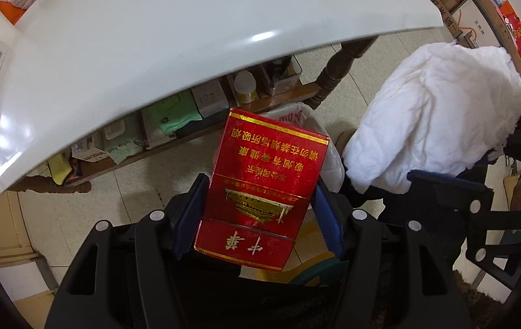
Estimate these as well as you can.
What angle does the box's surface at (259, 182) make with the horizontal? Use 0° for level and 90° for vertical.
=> 11 deg
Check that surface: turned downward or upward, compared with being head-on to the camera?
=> Down
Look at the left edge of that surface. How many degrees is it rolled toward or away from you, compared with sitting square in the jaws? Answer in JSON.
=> {"direction": "toward", "degrees": 1}
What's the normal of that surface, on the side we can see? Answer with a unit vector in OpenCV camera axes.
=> (0.04, 0.13, -0.99)
